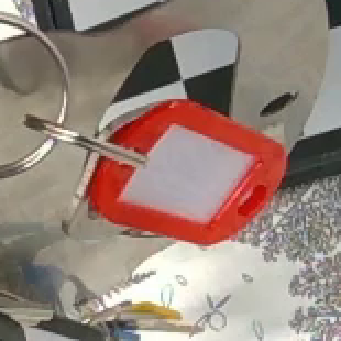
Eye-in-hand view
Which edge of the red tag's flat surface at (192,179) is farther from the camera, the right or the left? the right edge
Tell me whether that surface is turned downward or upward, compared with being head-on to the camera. downward
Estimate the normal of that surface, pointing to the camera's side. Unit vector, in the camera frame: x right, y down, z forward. [0.56, 0.58, -0.59]
